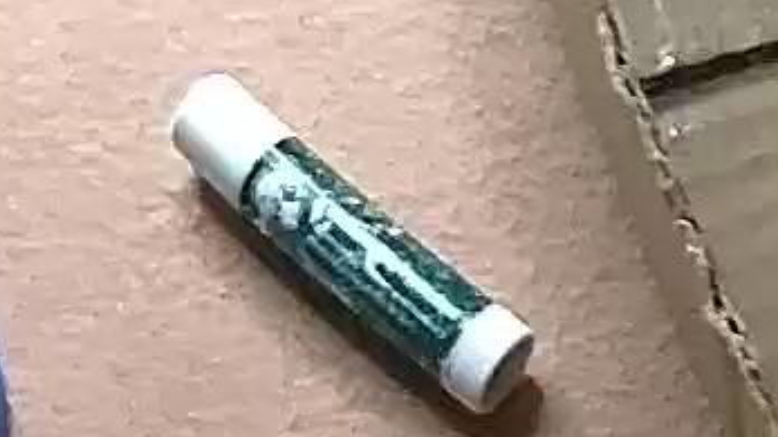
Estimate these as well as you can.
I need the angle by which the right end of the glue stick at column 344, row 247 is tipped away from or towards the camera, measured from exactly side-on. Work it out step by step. Ends: right column 515, row 386; left column 183, row 99
Axis, left to right (right, down, forward): [0.73, 0.56, -0.39]
Result: Towards by 24°
